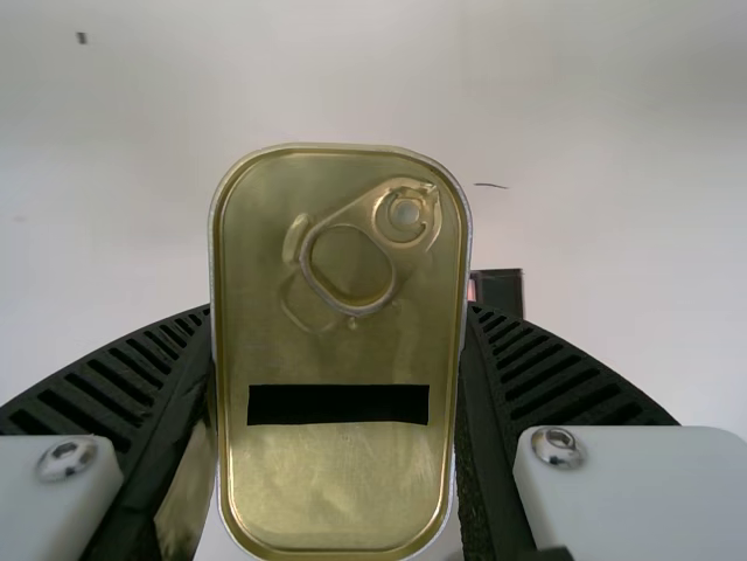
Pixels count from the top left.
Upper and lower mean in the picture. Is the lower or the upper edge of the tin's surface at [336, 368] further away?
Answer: The lower edge.
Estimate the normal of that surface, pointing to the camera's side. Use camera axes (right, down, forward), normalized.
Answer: [0.08, 0.12, -0.99]
